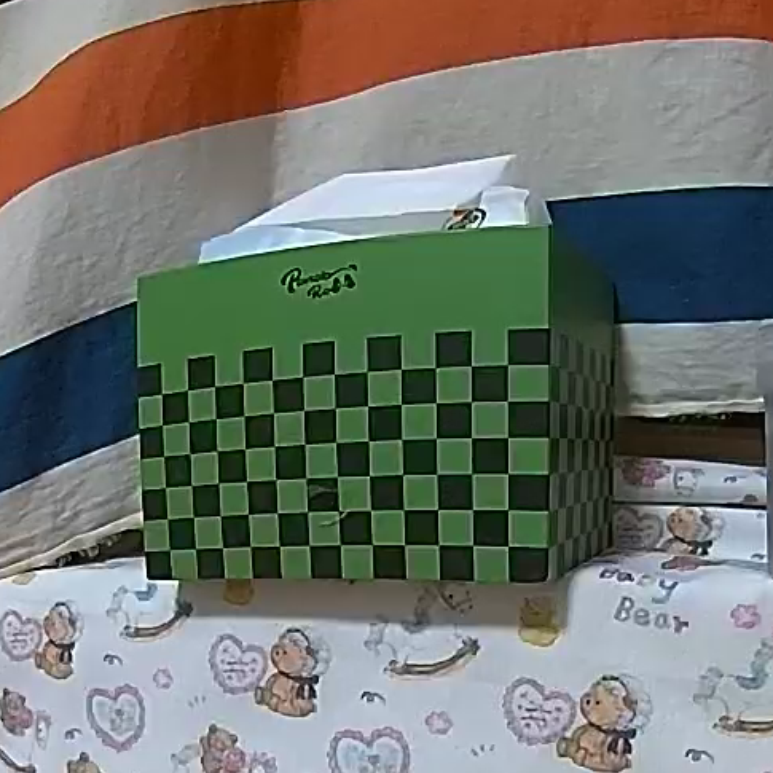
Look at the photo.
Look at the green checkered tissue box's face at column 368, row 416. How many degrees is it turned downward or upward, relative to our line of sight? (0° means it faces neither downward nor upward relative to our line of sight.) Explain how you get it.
Normal (right, down, forward): (-0.39, -0.03, -0.92)
Result: 0 deg

